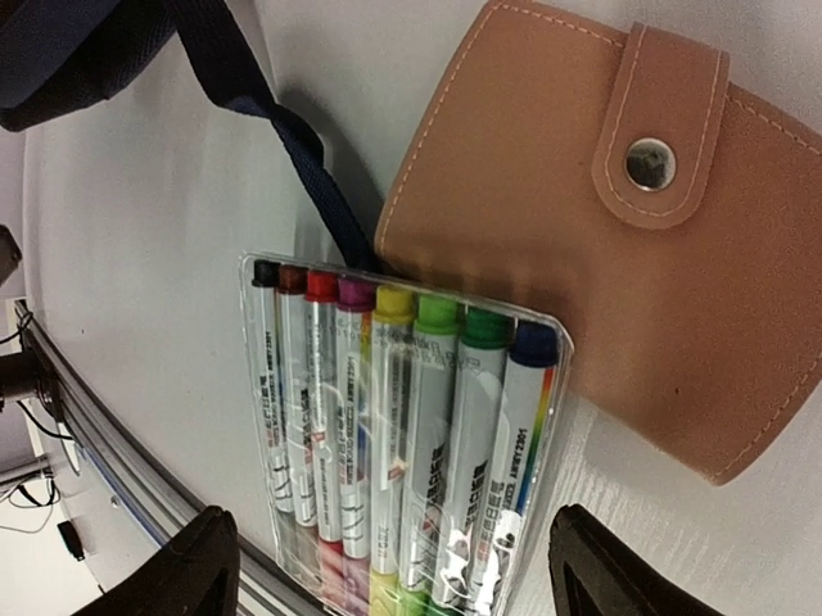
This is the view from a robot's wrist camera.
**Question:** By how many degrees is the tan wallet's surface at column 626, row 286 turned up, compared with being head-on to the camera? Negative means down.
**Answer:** -8

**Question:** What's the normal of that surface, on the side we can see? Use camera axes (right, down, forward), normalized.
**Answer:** (-0.56, 0.17, -0.81)

